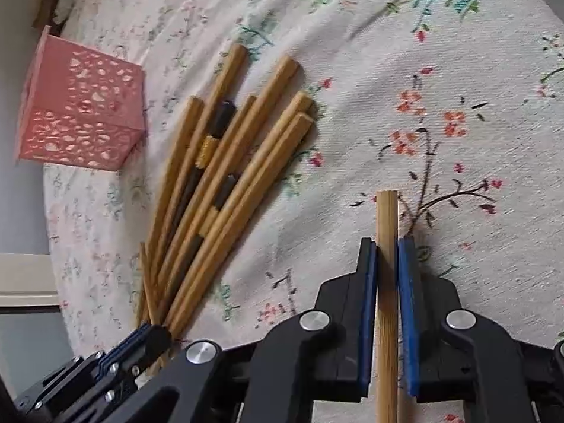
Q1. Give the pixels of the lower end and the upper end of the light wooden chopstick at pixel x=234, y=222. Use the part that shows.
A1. x=169, y=333 and x=307, y=114

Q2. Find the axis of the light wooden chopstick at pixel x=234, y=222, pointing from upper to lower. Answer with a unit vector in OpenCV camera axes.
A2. [-0.52, 0.71, 0.48]

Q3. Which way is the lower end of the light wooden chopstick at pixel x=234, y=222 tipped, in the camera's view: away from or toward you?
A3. Away.

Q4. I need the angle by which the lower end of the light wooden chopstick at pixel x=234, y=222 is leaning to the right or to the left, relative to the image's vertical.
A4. Left by 32 deg.

